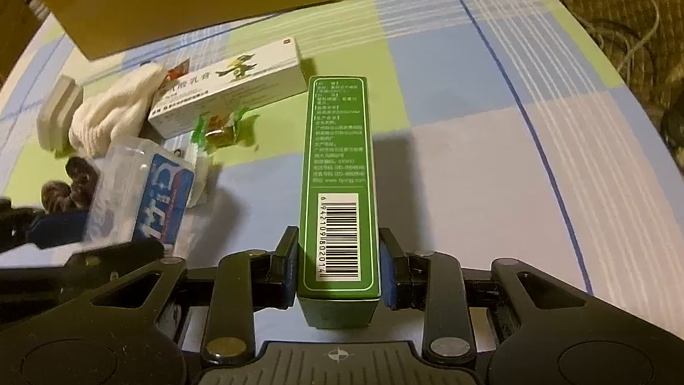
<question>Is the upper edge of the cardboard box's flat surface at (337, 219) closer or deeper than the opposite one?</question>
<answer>deeper</answer>
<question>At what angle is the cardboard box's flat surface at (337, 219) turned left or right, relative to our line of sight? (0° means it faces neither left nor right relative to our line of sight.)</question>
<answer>1° left</answer>
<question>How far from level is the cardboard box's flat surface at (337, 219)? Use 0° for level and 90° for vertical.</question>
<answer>13°</answer>
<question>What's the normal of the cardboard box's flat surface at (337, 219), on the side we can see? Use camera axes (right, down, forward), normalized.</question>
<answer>x=0.00, y=-0.40, z=-0.92</answer>
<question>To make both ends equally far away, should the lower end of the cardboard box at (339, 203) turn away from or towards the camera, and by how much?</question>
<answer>turn it 25° away from the camera</answer>
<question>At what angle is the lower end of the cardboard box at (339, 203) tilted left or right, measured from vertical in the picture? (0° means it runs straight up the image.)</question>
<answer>1° left</answer>
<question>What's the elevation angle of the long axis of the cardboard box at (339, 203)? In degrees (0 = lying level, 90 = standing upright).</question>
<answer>5°</answer>
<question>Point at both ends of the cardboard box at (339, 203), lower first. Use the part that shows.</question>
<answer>(336, 328) and (341, 76)</answer>
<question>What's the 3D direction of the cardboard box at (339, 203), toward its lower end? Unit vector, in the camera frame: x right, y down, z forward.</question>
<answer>x=-0.01, y=0.91, z=-0.41</answer>
